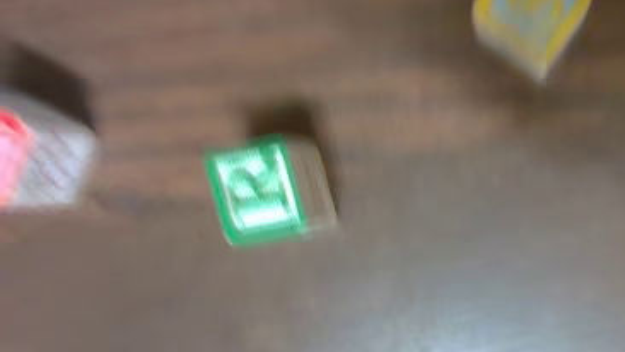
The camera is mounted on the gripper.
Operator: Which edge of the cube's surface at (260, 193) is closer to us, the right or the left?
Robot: right
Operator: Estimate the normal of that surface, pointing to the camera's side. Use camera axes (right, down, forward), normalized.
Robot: (-0.35, 0.00, -0.94)
